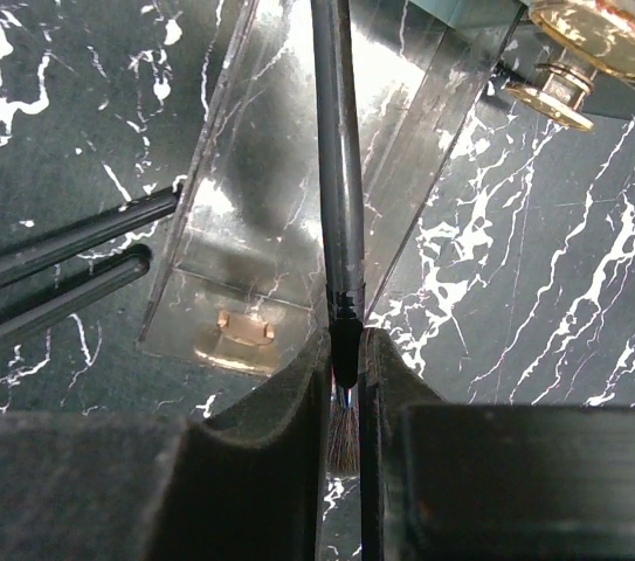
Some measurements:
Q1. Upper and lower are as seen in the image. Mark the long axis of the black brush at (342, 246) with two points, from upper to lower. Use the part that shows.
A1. (336, 0) and (348, 474)

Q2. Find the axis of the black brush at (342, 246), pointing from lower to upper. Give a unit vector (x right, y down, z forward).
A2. x=-0.04, y=-0.96, z=-0.29

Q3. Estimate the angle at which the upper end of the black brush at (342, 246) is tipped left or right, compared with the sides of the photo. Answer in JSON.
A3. {"direction": "left", "degrees": 1}

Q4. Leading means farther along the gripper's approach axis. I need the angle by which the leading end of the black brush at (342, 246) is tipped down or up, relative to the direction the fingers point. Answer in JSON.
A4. {"direction": "up", "degrees": 57}

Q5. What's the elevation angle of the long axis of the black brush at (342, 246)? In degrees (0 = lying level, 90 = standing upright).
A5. 8 degrees

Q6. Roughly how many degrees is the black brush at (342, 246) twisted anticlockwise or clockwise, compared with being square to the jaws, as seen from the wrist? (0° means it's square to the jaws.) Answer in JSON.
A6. {"direction": "anticlockwise", "degrees": 1}

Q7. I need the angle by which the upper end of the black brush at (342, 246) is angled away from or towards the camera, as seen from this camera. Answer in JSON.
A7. {"direction": "towards", "degrees": 16}

